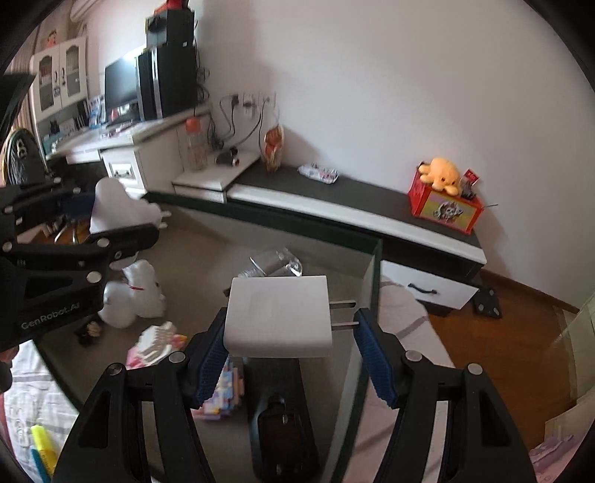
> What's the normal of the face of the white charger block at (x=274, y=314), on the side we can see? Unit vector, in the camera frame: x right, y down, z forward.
x=-0.03, y=-0.70, z=-0.71
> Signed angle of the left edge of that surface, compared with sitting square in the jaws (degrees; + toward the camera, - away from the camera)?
-3
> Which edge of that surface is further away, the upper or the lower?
Upper
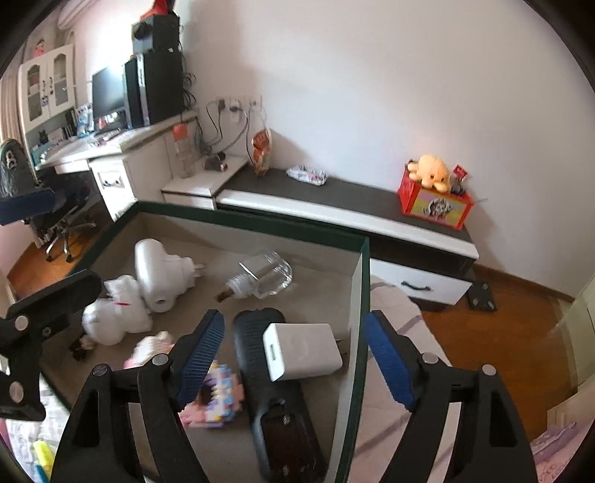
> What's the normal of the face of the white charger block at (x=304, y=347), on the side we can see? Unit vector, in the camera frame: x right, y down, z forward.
x=0.41, y=-0.72, z=-0.56
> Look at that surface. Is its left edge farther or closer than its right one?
Closer
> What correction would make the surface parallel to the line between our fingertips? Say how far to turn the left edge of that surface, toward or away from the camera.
Turn it away from the camera by 23°
